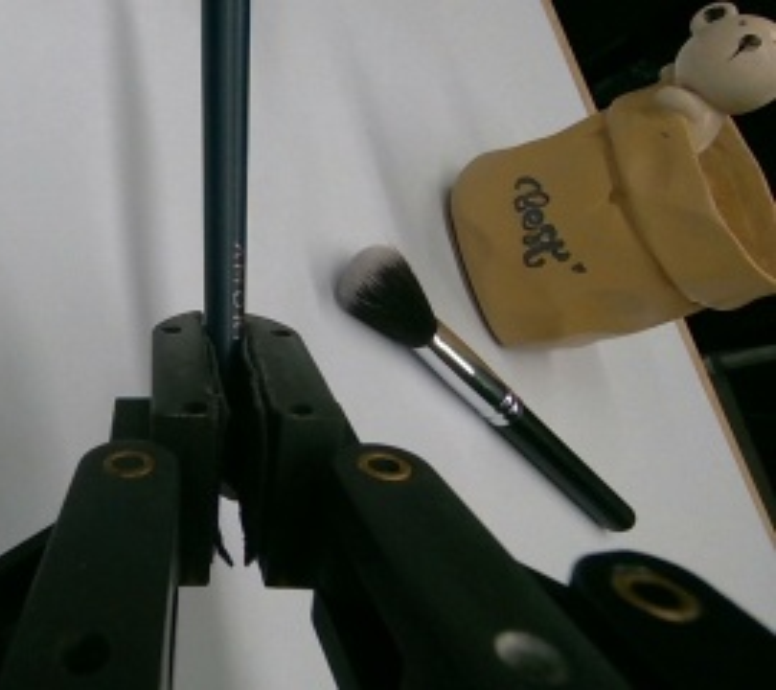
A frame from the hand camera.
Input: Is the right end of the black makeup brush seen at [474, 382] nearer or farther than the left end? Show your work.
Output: Ends: right [625, 528]; left [349, 262]
Axis, left to right (right, down, forward): [0.60, 0.58, 0.55]
Result: Farther.
